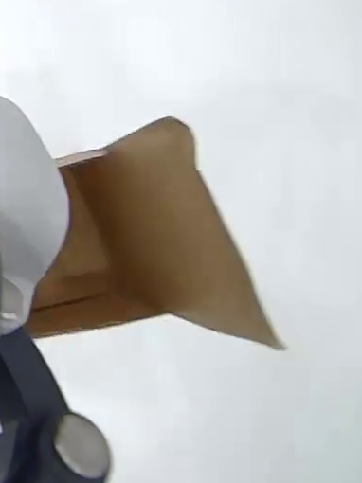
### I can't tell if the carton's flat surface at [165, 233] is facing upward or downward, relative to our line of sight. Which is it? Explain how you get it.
Normal (right, down, forward): x=-0.89, y=0.30, z=-0.34
Result: Down.

